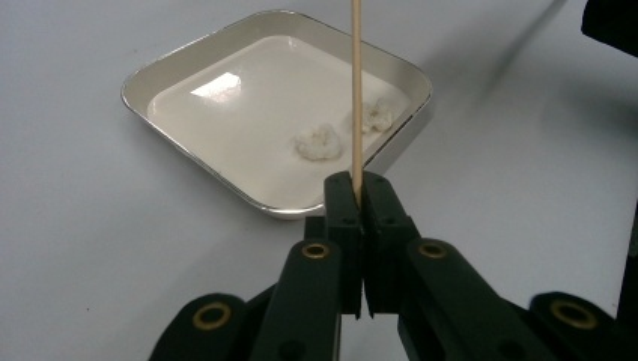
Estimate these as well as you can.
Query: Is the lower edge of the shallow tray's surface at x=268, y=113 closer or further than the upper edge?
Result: closer
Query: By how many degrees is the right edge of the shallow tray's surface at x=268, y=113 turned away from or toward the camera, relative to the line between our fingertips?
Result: 3 degrees away from the camera
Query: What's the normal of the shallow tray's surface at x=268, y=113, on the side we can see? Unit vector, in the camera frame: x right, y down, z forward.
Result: [0.06, -0.60, -0.79]
